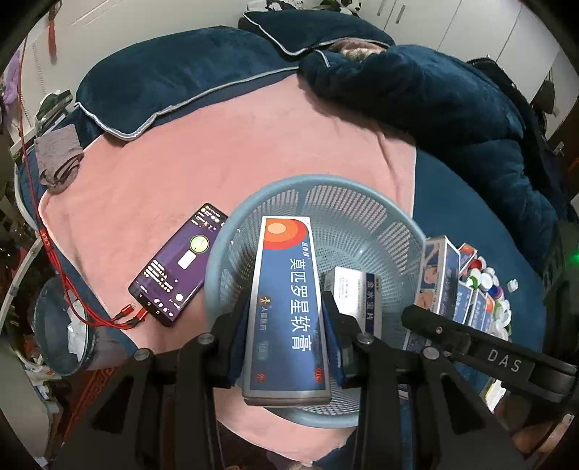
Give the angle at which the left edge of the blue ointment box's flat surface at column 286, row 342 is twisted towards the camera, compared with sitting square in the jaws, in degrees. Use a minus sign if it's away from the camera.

0

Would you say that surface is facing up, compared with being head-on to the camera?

Yes

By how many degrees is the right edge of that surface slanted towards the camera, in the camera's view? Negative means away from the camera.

0

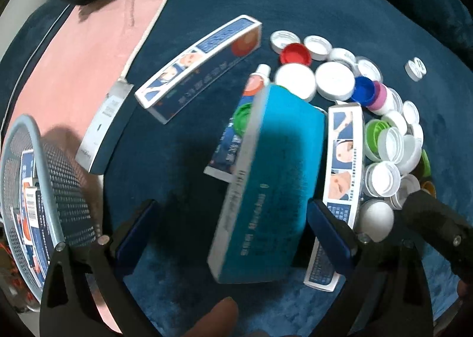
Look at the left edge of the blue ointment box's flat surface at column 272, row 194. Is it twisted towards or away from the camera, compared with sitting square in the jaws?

Towards

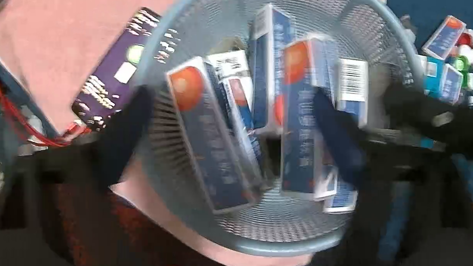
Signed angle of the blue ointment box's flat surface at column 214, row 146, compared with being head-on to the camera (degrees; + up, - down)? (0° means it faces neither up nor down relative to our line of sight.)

-4

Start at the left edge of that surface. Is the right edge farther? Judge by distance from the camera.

No

